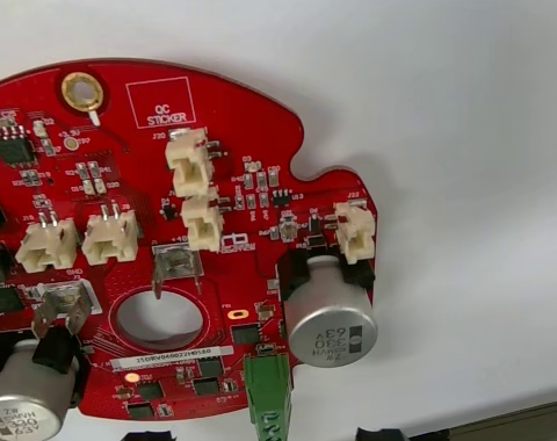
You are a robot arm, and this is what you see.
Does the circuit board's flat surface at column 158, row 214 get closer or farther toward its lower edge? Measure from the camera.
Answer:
Farther
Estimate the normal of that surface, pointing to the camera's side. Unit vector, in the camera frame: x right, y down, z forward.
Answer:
[0.09, 0.56, -0.83]
